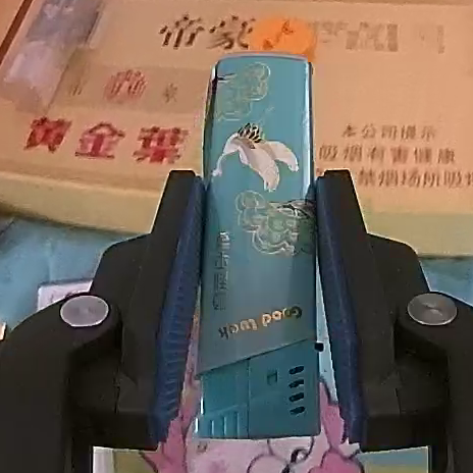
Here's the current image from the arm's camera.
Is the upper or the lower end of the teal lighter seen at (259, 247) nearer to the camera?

Lower

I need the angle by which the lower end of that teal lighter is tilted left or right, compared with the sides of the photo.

1° right

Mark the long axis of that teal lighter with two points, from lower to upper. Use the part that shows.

(262, 438) and (255, 54)

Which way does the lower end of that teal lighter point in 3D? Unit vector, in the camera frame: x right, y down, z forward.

[0.00, 0.97, -0.23]

